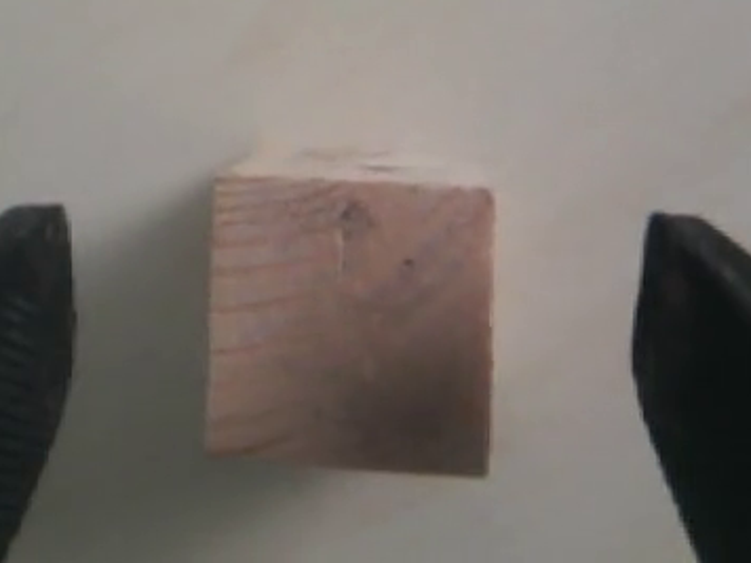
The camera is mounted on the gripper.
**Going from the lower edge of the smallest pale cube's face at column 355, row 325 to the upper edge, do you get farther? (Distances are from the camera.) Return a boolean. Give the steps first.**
Normal (right, down, forward): x=-0.06, y=0.17, z=-0.98
Result: false

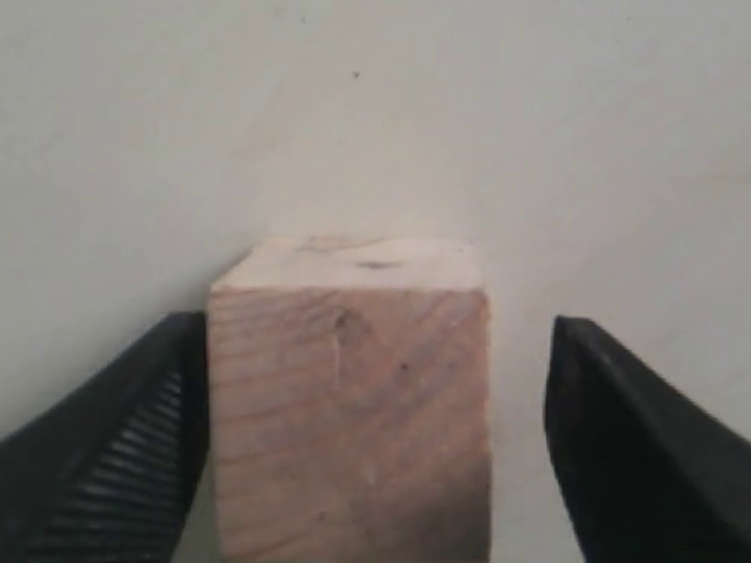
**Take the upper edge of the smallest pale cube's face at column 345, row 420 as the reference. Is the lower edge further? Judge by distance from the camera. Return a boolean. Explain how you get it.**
Normal (right, down, forward): x=-0.05, y=0.19, z=-0.98
Result: true

